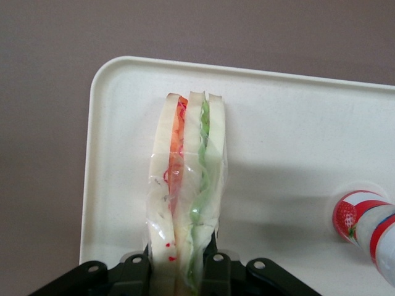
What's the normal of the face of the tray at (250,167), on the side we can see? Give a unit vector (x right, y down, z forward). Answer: [-0.06, 0.09, -0.99]
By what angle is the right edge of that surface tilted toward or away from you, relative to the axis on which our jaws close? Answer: toward me by 3 degrees
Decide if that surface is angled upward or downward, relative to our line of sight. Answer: downward
